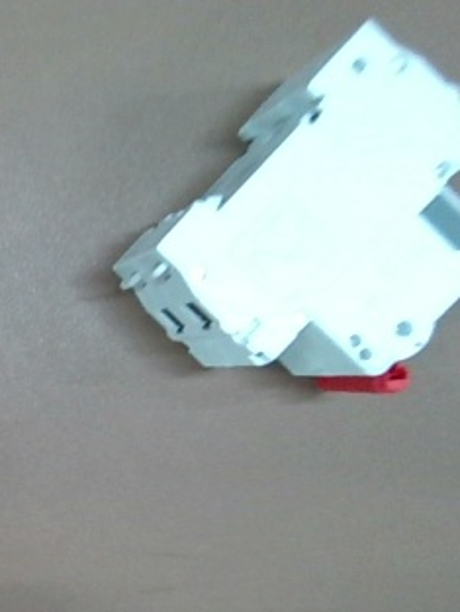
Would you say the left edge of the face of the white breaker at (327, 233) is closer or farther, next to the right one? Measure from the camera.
closer

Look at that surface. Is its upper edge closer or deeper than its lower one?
deeper

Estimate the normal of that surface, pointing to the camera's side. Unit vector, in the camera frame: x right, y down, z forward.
[0.43, -0.08, -0.90]

